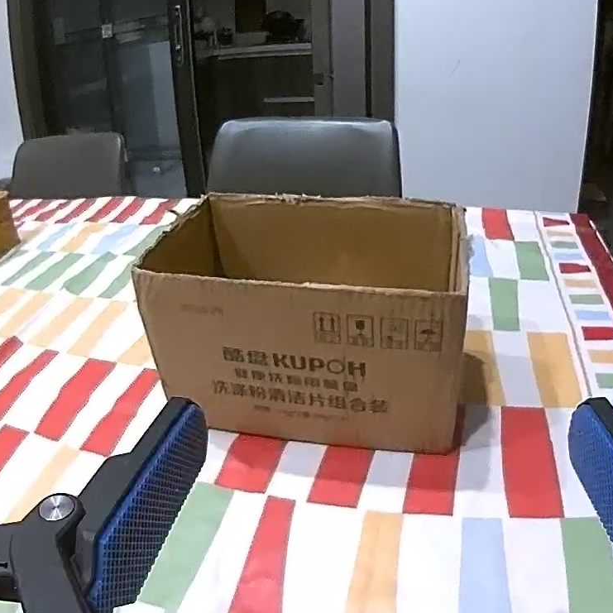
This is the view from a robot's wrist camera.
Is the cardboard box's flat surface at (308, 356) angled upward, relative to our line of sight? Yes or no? no
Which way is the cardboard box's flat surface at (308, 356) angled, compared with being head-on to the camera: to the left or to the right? left
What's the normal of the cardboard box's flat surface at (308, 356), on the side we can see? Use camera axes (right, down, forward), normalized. (-0.25, 0.56, -0.79)
